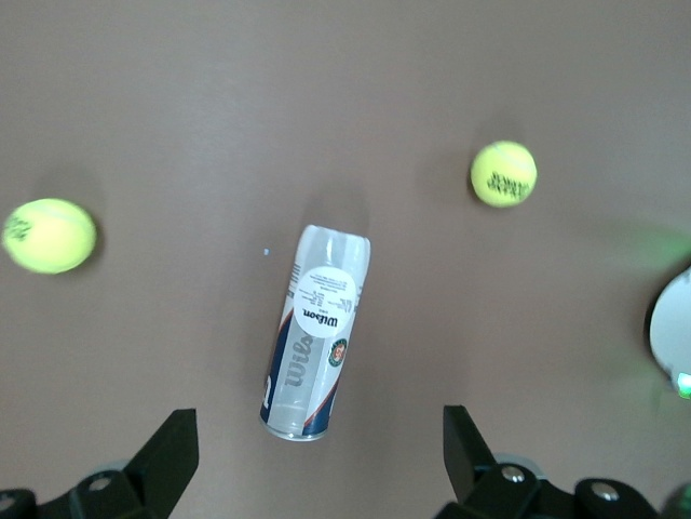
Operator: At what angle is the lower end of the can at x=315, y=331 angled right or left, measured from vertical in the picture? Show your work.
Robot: Ends: lower x=288, y=439; upper x=340, y=231
Result: Left by 14°
